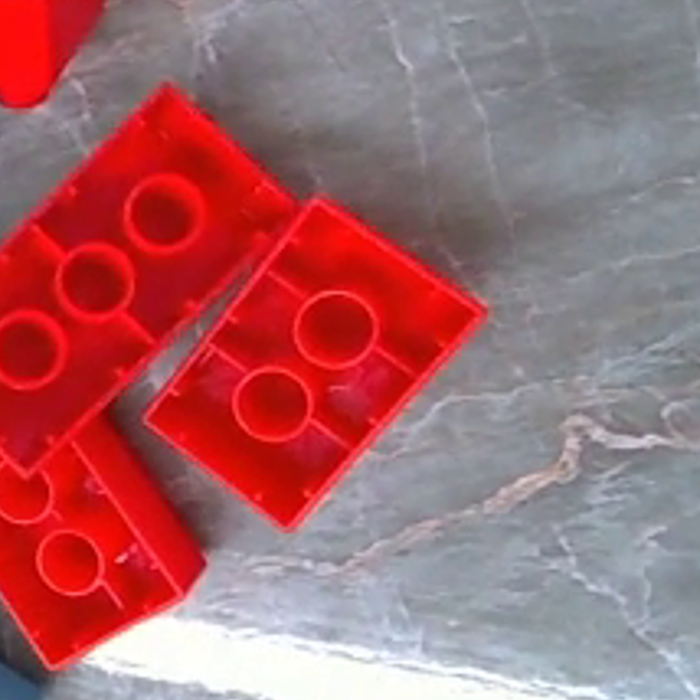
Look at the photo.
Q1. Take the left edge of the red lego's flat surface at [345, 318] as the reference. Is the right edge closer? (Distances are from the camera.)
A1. yes

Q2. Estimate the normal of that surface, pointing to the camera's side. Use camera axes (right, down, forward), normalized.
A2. (-0.19, 0.10, -0.98)

